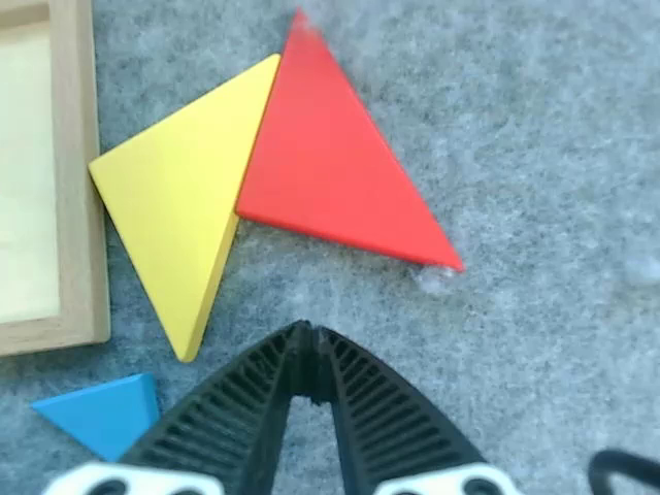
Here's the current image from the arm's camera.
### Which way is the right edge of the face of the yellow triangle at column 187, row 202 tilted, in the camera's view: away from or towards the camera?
Towards.

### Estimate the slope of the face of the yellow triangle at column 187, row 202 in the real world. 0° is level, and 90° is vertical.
0 degrees.

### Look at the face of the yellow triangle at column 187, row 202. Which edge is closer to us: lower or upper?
Lower.

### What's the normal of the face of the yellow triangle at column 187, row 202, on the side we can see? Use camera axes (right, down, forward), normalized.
(-0.11, -0.15, -0.98)

